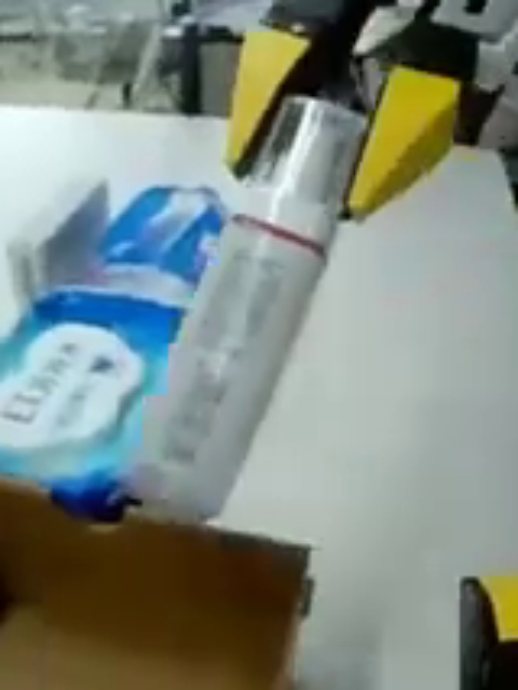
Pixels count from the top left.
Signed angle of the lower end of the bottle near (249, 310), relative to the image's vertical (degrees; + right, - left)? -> -21
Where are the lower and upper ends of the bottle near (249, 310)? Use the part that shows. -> (166, 514) and (327, 103)
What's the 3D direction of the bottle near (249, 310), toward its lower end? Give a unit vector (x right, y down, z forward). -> x=-0.37, y=0.93, z=0.01
